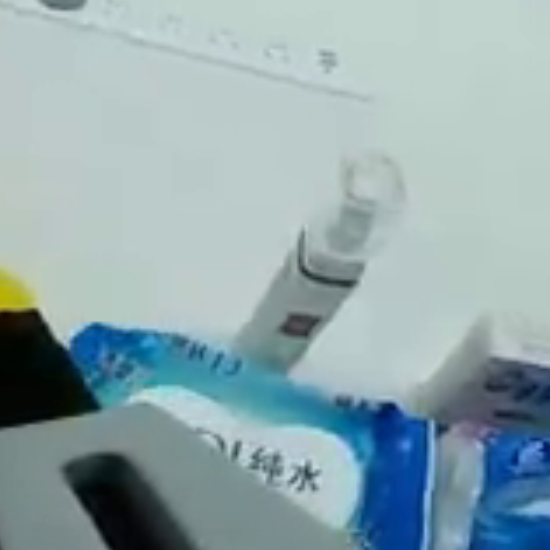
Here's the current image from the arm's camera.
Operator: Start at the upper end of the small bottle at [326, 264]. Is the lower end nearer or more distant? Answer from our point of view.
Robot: more distant
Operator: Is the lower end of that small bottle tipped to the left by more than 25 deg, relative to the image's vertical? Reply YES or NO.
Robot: YES
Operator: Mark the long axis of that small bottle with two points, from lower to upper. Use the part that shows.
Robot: [254, 364] and [390, 159]
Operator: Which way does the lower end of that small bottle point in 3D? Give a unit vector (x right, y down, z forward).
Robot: [-0.43, 0.66, 0.61]
